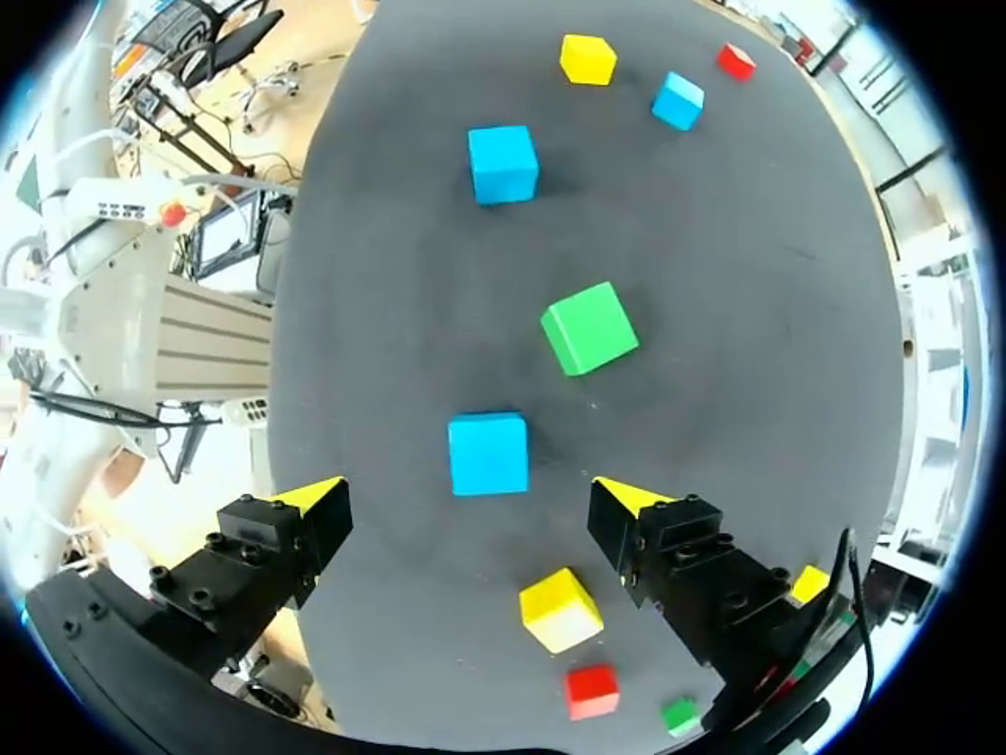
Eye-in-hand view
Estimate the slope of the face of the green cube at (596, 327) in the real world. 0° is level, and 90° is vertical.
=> 0 deg
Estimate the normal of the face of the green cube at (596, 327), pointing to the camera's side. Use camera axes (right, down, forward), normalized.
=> x=0.02, y=-0.02, z=-1.00
